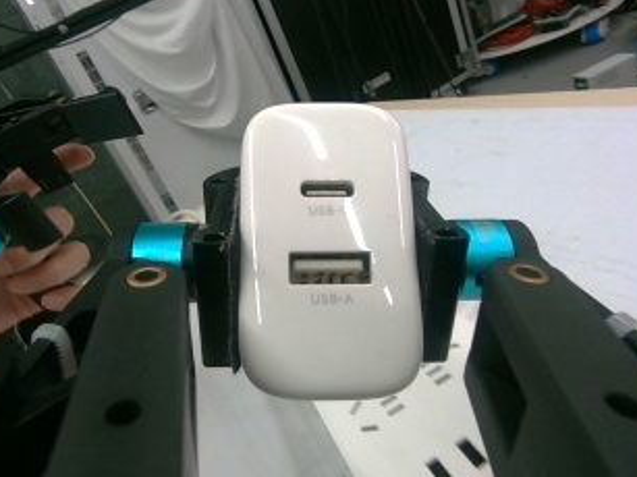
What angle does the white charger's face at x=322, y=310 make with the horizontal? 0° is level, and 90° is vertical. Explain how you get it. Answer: Normal (right, down, forward): (0.04, -0.23, -0.97)
Up: (-0.37, -0.80, -0.47)
Result: 51 deg
